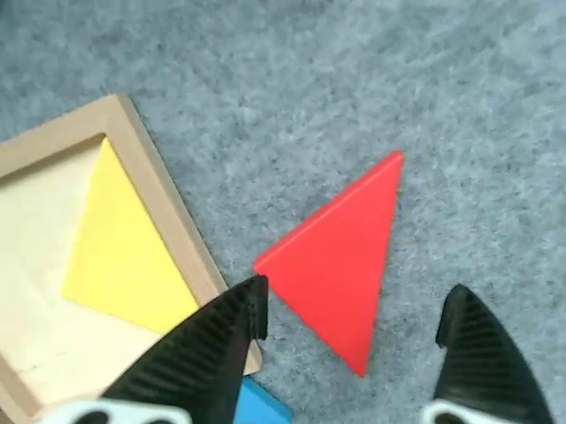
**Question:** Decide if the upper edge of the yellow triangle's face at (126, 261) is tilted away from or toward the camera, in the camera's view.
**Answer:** Toward

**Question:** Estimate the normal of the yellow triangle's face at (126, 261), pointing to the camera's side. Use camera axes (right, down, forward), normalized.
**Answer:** (-0.07, 0.34, -0.94)

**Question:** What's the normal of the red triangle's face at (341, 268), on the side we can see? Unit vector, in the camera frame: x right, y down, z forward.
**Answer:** (-0.08, 0.35, -0.93)

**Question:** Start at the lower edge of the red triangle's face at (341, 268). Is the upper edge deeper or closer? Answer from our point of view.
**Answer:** Closer

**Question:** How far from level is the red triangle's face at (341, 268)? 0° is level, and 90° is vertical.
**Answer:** 0 degrees

